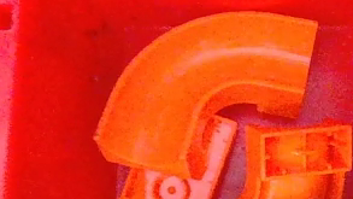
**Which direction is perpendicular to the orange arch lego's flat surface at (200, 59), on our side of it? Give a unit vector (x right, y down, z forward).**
(-0.06, -0.09, -0.99)

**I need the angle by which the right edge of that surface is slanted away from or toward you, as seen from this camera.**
1° toward

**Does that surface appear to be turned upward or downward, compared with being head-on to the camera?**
Up

